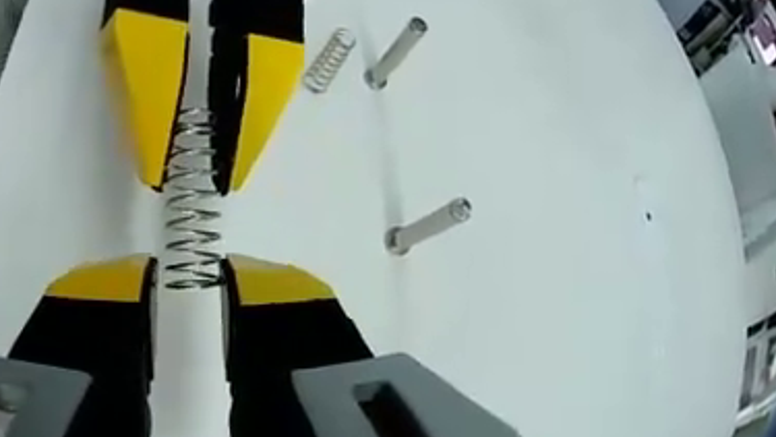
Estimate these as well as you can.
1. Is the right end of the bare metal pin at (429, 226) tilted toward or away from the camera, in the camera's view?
Toward.
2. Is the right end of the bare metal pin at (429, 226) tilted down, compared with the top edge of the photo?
No.
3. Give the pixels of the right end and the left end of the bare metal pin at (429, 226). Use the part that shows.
(469, 204) and (387, 246)
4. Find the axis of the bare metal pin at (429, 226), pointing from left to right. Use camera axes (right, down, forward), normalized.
(0.48, -0.27, -0.84)
